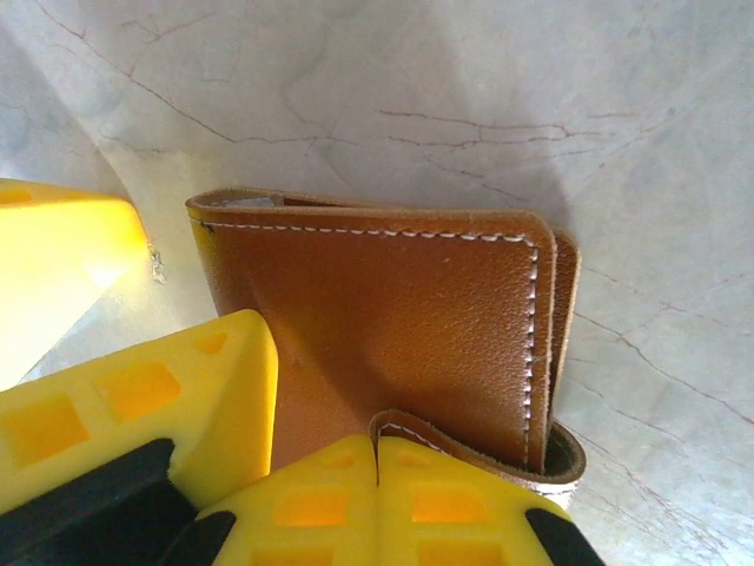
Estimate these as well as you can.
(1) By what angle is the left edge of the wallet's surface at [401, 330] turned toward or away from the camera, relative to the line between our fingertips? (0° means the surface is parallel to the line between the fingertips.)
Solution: 29° away from the camera
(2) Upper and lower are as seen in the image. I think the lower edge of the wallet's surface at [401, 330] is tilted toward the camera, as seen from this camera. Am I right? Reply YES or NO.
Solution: NO
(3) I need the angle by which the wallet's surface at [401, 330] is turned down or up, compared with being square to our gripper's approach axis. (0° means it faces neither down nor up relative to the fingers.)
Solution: 5° down
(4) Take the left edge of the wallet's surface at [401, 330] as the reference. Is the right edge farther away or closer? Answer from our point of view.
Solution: Closer
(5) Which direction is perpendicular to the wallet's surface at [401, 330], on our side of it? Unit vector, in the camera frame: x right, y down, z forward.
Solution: (-0.48, 0.46, -0.75)
